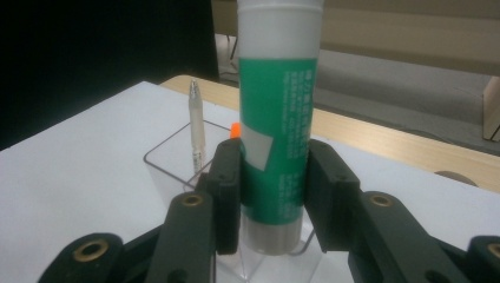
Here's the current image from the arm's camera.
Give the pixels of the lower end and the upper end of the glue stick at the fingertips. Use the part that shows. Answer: (267, 254) and (284, 0)
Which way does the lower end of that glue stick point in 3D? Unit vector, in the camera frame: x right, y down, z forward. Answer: (-0.03, 0.94, 0.33)
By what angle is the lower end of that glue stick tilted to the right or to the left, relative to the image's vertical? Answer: 4 degrees to the left
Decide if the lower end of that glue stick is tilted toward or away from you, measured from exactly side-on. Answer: Away from me
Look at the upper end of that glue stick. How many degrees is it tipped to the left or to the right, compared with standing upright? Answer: 4 degrees to the right
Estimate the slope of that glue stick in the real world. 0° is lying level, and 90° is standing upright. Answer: 70 degrees
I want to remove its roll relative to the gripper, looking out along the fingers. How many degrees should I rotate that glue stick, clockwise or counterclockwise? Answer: Turn it 1 degree counterclockwise
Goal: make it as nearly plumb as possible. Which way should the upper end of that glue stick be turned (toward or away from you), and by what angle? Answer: Turn it 20 degrees toward me
